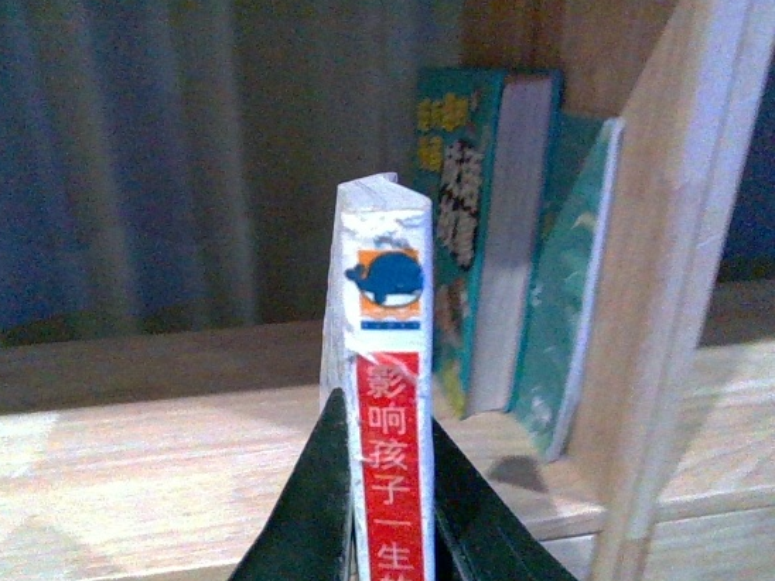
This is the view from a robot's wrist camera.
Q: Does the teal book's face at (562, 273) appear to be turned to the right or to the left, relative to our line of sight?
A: left
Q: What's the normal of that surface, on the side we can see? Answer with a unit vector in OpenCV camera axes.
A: [-0.97, 0.07, -0.25]
